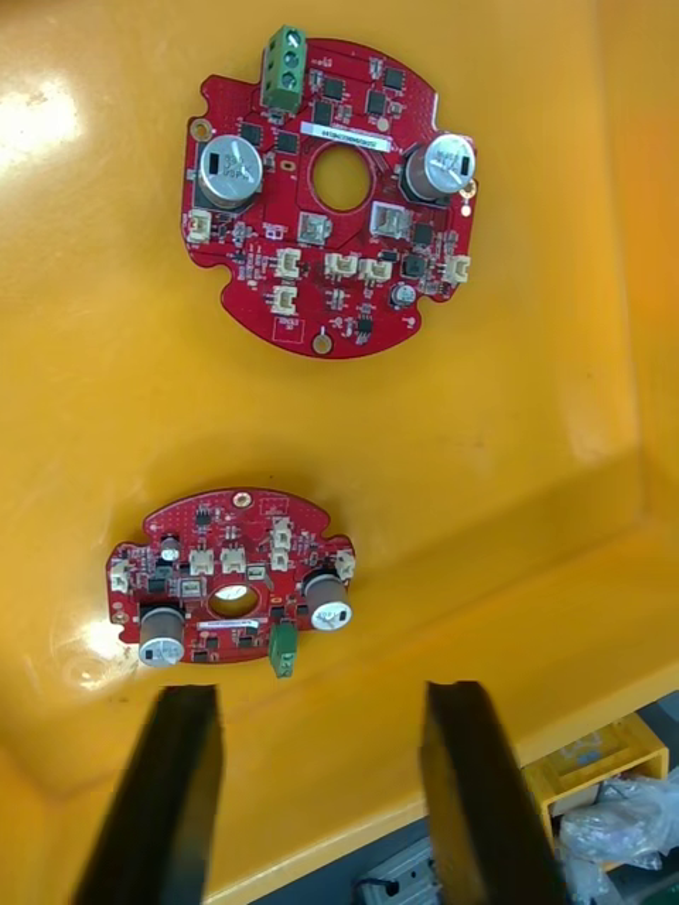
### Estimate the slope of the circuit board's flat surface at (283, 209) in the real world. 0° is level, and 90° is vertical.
10°.

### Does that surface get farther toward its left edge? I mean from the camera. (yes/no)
No.

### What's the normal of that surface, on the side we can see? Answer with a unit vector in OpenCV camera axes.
(0.29, 0.24, -0.93)

